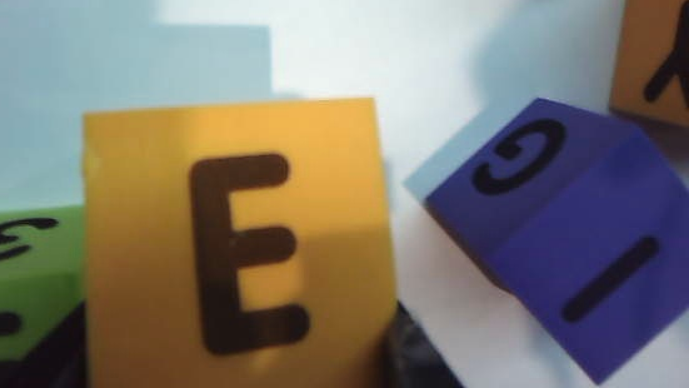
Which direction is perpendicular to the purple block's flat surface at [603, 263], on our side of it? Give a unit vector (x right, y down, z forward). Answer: [0.17, 0.31, -0.94]
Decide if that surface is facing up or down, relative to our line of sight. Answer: down
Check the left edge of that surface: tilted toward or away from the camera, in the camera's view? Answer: toward
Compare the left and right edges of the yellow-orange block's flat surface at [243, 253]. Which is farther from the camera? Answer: right
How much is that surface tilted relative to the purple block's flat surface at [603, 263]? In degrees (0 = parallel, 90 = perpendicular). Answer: 22°
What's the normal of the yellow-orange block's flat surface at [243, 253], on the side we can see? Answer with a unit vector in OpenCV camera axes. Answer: [0.31, -0.05, -0.95]
